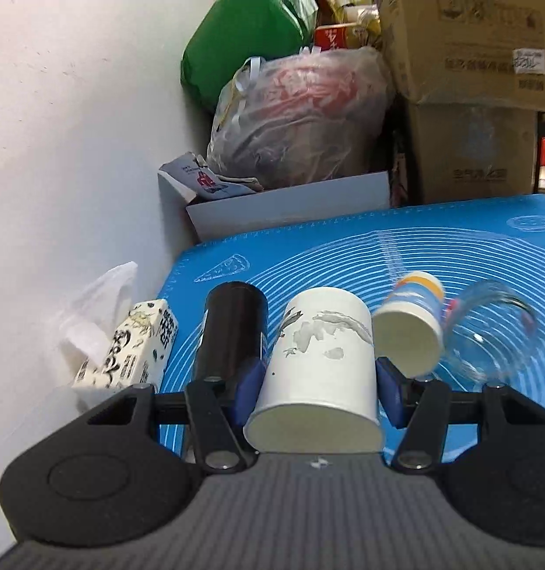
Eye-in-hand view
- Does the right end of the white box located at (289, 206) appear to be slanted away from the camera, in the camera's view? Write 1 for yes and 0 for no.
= 0
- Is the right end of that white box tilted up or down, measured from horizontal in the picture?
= Up
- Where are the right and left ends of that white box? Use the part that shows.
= (389, 190) and (190, 227)
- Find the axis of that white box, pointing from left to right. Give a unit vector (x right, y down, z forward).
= [0.93, -0.12, -0.34]
